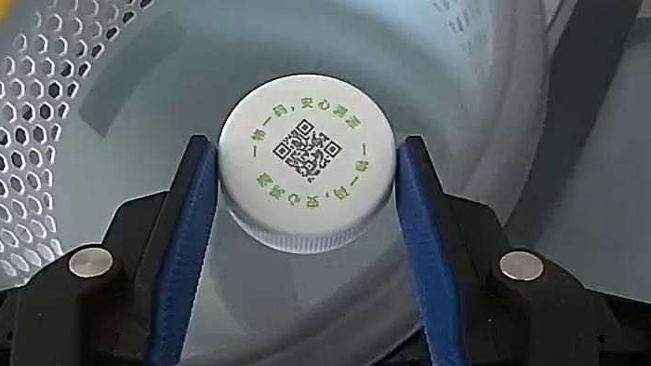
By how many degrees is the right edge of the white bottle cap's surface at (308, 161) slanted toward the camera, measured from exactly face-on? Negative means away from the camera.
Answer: 2
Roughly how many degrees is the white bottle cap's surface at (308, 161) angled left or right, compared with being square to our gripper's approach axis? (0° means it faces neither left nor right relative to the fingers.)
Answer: 4° left
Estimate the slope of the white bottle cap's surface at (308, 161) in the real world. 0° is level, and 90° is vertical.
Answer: 10°
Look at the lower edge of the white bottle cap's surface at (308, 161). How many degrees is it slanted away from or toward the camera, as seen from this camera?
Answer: 15° toward the camera
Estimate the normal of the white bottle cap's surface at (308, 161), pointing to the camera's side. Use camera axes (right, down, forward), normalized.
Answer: x=-0.01, y=-0.23, z=-0.97
